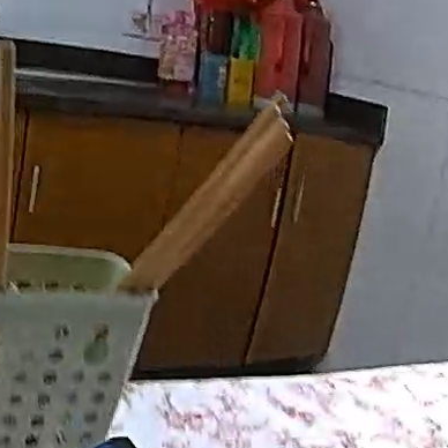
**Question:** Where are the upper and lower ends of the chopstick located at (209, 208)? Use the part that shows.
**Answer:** (289, 115) and (125, 297)

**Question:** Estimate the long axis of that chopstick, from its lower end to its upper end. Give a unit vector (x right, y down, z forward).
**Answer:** [0.69, -0.70, -0.18]

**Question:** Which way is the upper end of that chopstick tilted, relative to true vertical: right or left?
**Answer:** right

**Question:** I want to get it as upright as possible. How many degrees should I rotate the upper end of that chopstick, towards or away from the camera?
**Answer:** turn it away from the camera by 1°

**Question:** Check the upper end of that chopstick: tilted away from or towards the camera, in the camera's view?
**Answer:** towards the camera

